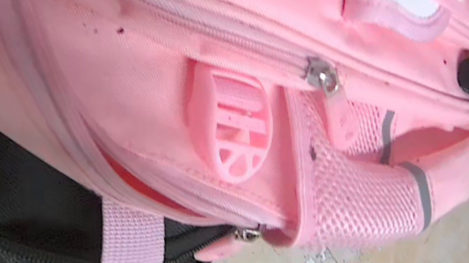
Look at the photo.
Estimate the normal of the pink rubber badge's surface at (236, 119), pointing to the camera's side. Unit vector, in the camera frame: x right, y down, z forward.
[0.63, -0.11, -0.76]

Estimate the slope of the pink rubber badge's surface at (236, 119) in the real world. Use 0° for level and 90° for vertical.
12°.

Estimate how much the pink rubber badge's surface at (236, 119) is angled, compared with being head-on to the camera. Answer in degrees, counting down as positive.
-10

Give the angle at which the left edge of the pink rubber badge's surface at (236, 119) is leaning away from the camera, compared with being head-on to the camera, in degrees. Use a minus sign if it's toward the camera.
-40

